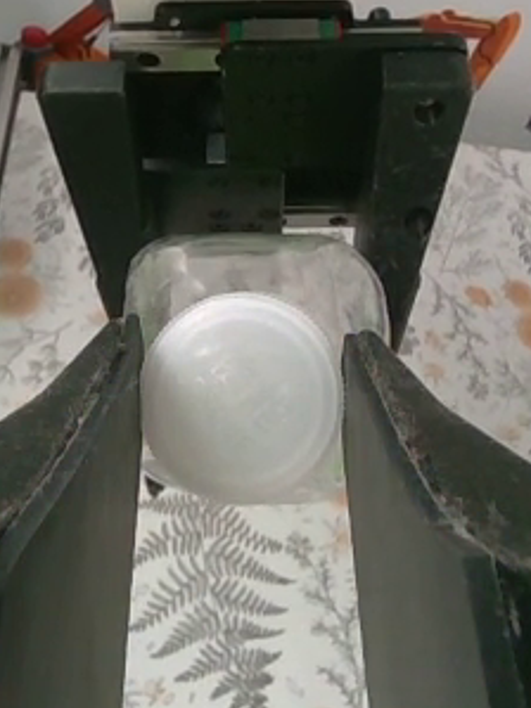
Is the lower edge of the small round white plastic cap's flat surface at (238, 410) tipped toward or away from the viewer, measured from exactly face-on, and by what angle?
Away from the viewer by 18 degrees.
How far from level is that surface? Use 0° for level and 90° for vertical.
53 degrees.
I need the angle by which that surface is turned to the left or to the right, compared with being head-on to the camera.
0 degrees.
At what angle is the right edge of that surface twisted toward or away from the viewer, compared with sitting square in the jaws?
Away from the viewer by 1 degree.
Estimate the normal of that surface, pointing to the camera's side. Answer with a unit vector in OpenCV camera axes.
x=0.03, y=0.26, z=-0.97
